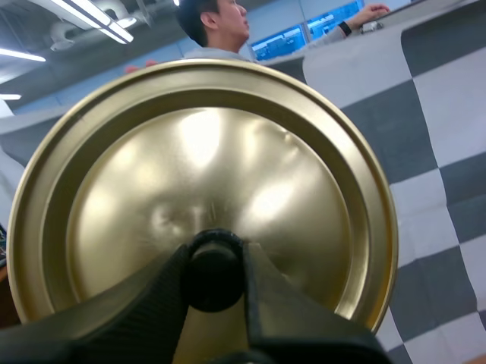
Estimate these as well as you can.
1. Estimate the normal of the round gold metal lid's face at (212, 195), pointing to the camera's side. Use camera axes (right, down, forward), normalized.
[0.04, -0.02, -1.00]
